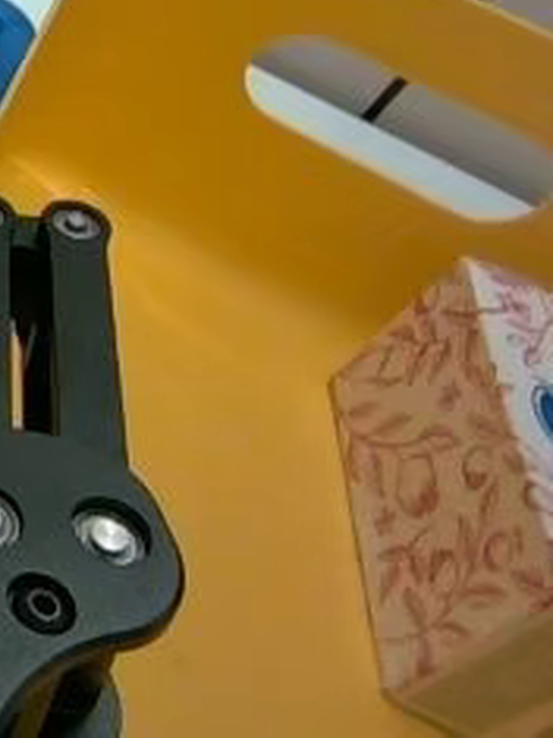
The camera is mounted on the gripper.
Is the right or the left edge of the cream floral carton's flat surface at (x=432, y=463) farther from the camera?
Left
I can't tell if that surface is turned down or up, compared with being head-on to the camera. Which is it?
Up
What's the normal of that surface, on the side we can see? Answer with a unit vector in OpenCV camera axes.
x=-0.81, y=-0.33, z=-0.48
